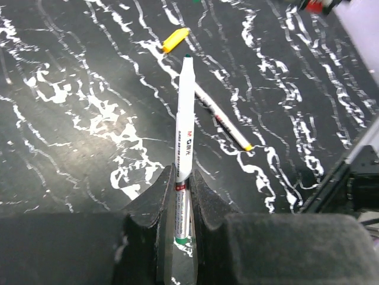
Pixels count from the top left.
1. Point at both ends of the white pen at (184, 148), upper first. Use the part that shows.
(187, 54) and (181, 244)
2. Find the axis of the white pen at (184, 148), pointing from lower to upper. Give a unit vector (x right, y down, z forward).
[0.04, -0.91, -0.42]
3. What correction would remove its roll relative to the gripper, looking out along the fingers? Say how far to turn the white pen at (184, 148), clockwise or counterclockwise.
Turn it 2° CCW.
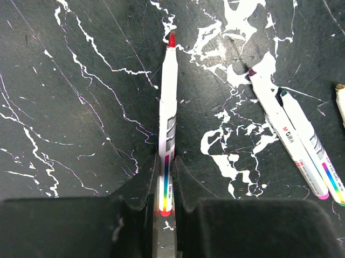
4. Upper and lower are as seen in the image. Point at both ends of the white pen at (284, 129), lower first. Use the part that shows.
(324, 199) and (249, 68)
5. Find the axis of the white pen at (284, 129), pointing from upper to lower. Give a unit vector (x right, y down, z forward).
[0.61, 0.68, 0.40]
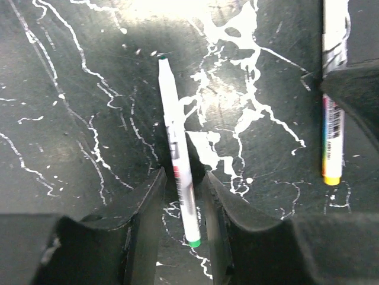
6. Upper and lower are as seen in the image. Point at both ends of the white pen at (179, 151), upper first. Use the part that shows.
(163, 56) and (195, 247)
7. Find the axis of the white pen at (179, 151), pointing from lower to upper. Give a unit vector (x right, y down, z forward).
[-0.14, -0.93, -0.34]
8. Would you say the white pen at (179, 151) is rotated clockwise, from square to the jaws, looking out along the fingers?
Nope.
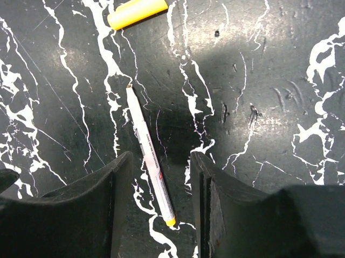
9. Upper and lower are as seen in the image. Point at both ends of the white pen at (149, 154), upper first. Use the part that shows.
(127, 85) and (171, 226)
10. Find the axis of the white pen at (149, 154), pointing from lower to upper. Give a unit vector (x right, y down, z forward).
[-0.26, -0.94, -0.23]
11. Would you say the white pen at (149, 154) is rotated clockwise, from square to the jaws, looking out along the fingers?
Nope.
